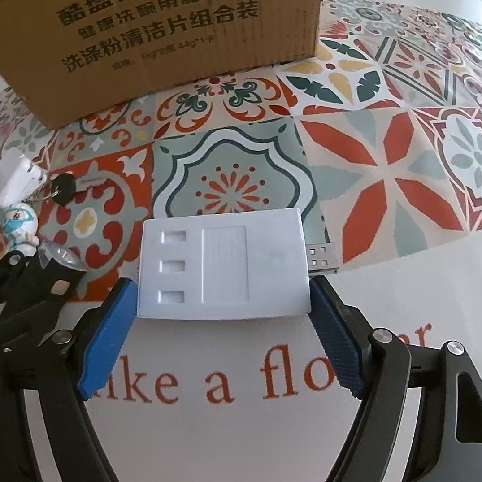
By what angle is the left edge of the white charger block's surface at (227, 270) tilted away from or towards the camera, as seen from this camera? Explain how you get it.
Normal (right, down, forward): (-0.10, -0.32, -0.94)
Result: 9 deg away
